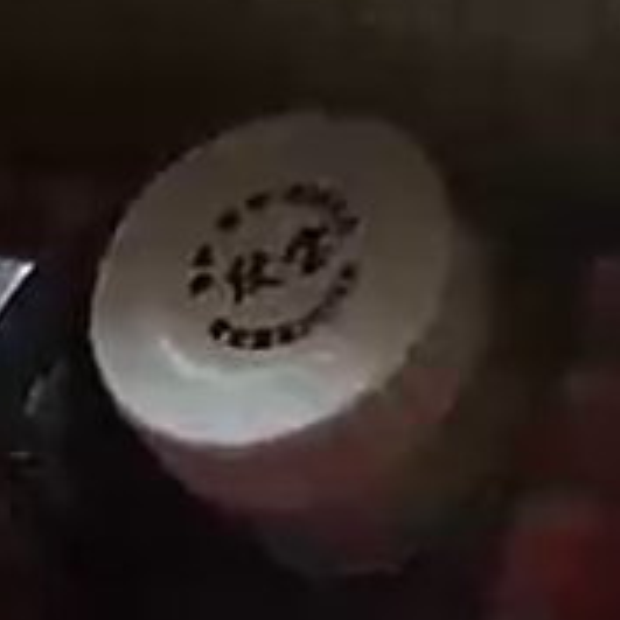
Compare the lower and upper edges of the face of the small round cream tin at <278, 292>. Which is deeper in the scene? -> Upper.
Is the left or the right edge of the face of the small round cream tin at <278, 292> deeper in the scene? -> Left.
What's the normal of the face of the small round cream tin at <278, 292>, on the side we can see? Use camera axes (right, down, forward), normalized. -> x=-0.35, y=-0.54, z=-0.77
